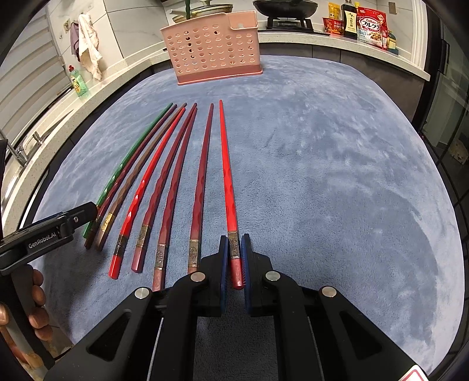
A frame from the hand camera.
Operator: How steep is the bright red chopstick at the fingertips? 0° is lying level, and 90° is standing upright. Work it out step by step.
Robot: Ends: lower x=238, y=289; upper x=220, y=100
Axis, upper to lower (right, down, forward): (0.09, 0.80, -0.60)
Up: (-0.15, -0.58, -0.80)
Result: 1 degree.
